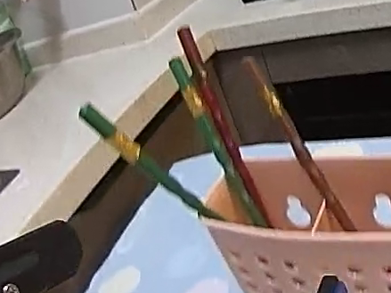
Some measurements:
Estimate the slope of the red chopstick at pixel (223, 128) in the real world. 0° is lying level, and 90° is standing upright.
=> 66°
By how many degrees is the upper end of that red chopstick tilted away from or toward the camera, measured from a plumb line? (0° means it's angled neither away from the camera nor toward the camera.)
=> away by 24°
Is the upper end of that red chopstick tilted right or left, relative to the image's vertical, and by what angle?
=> left by 24°
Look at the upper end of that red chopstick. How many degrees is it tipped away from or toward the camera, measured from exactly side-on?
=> toward by 3°
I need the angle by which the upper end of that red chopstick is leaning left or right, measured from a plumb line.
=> left by 3°
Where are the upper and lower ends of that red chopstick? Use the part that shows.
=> (181, 27) and (270, 228)
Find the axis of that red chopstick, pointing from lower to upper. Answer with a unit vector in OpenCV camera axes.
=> [-0.43, -0.90, -0.06]
